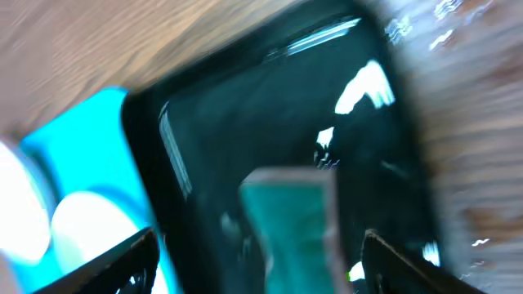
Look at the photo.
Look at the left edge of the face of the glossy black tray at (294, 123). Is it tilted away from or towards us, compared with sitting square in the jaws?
away
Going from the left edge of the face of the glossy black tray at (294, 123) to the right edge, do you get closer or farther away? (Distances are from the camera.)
closer
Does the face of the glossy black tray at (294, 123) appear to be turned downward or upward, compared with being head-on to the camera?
down
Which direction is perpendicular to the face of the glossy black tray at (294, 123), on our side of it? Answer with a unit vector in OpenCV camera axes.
(-0.43, 0.21, -0.88)
